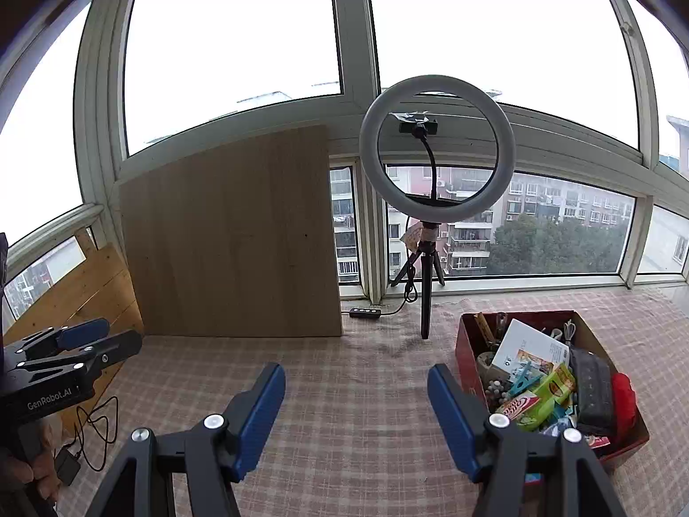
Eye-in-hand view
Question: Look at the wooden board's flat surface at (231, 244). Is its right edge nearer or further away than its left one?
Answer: nearer

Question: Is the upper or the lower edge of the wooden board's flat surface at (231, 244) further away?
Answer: the lower edge

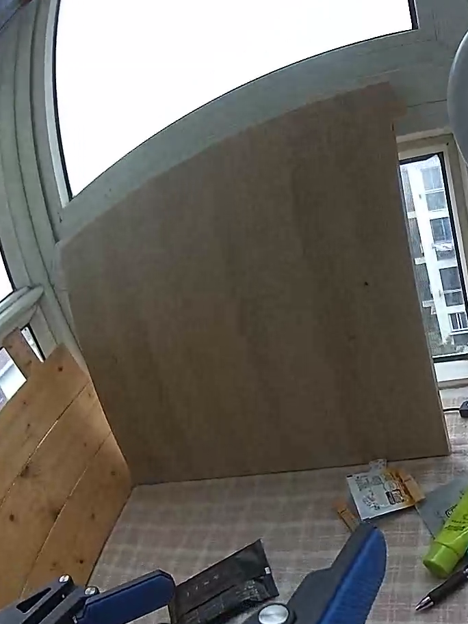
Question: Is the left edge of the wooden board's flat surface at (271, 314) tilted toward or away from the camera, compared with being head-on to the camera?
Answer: away from the camera

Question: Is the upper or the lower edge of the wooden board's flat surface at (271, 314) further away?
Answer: the lower edge

